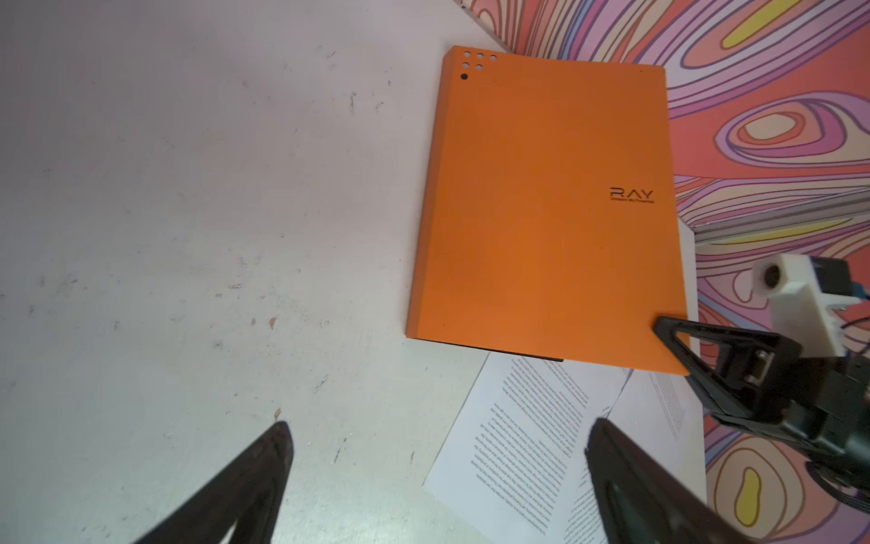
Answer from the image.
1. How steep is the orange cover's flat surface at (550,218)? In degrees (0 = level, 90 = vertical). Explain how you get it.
Normal (right, down, forward): x=-0.04, y=-0.21, z=-0.98
Up: x=0.53, y=-0.14, z=-0.84
Result: 34 degrees.
